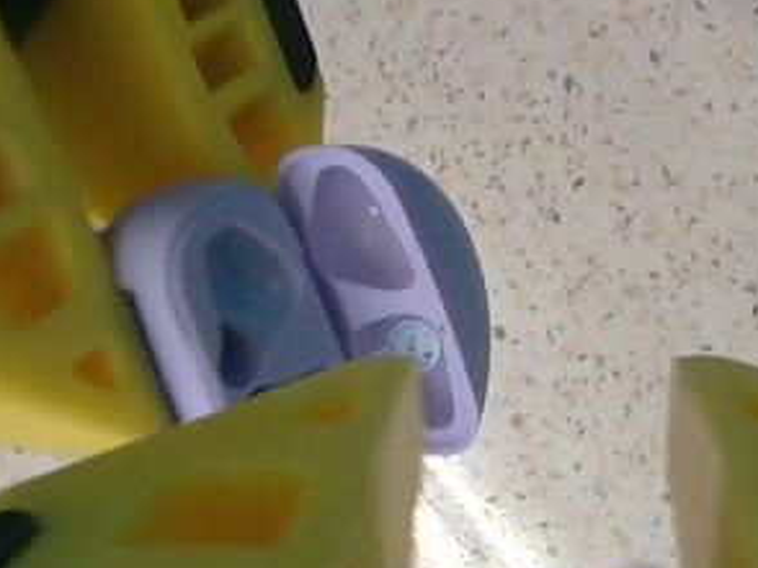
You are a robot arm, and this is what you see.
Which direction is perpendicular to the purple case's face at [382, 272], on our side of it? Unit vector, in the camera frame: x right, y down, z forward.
x=-0.53, y=0.38, z=-0.76
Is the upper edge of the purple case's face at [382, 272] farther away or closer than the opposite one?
Closer.
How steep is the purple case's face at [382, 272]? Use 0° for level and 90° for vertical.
23 degrees.
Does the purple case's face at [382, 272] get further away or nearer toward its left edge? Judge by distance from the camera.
Further away.
